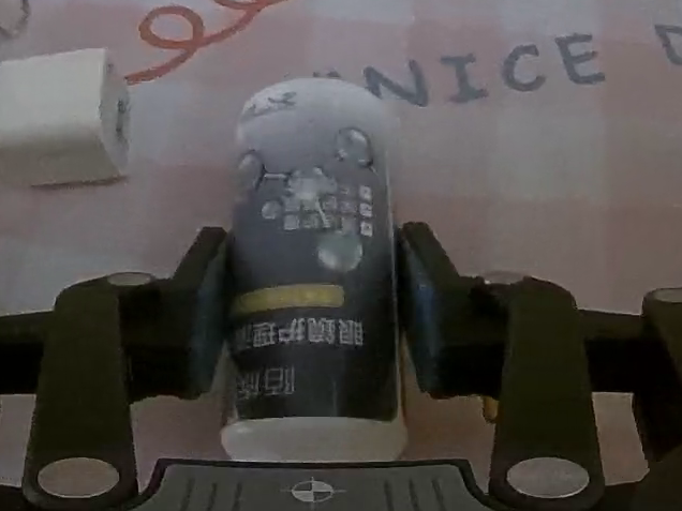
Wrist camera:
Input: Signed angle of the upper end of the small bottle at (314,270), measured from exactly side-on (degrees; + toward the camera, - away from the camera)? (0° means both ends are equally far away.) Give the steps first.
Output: Ends: upper (311,76); lower (317,462)
Axis, lower to upper (right, down, forward): (-0.03, -0.90, 0.43)
Result: -26
